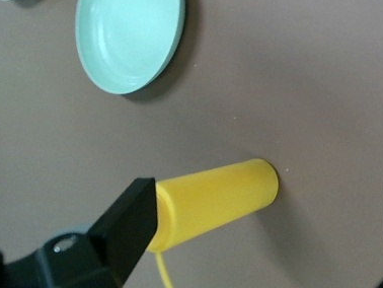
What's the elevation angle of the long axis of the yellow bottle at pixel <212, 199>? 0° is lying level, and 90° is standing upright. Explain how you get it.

Ends: right <276, 174>; left <142, 227>
Axis, left to right (right, down, forward): x=0.70, y=-0.12, z=0.71
Up: x=-0.70, y=0.09, z=-0.70
Result: 89 degrees.

